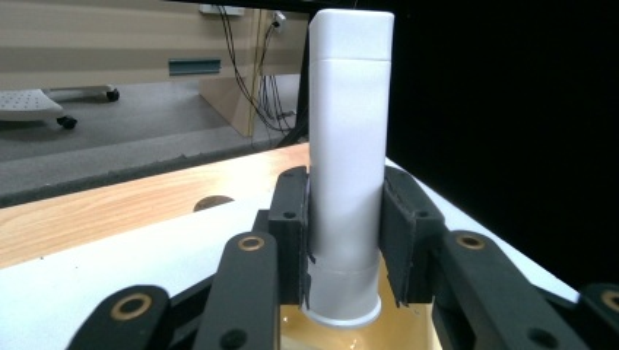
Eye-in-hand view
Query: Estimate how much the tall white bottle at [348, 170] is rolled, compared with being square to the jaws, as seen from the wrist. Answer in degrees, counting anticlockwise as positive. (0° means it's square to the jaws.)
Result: -2
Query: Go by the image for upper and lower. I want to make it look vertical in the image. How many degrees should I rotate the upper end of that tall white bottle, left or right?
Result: Turn it 4 deg left.
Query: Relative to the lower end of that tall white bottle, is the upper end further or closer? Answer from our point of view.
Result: Closer.
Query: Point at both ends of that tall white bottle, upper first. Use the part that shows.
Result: [357, 10] and [338, 327]
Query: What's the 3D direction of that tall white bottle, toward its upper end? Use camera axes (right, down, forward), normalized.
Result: x=0.03, y=-0.97, z=-0.23
